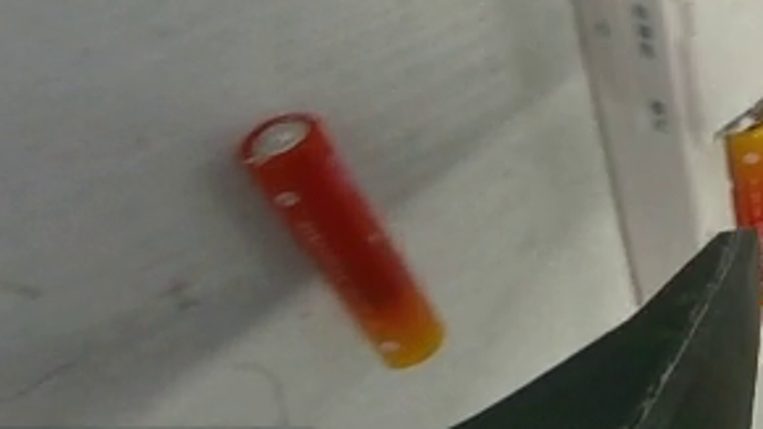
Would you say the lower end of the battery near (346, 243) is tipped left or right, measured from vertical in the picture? right
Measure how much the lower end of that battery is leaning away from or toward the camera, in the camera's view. 37° away
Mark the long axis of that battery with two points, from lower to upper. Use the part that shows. (424, 359) and (265, 123)
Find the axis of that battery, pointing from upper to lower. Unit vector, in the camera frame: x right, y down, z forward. x=0.41, y=0.70, z=0.59
